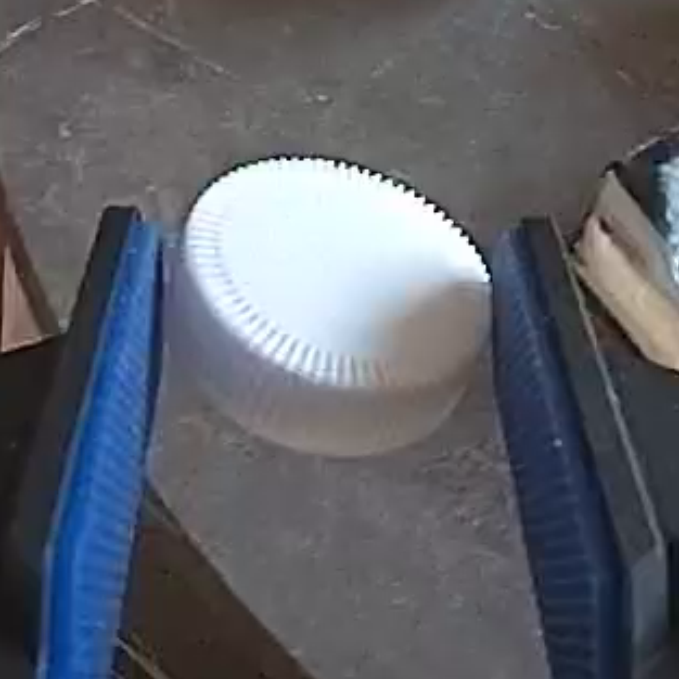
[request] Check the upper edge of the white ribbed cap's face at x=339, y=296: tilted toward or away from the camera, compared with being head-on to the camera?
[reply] away
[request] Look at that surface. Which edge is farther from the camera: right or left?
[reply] right
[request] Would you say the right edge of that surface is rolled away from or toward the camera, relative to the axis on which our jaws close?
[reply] away
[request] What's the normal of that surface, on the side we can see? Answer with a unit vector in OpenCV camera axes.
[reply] [0.21, -0.58, -0.79]
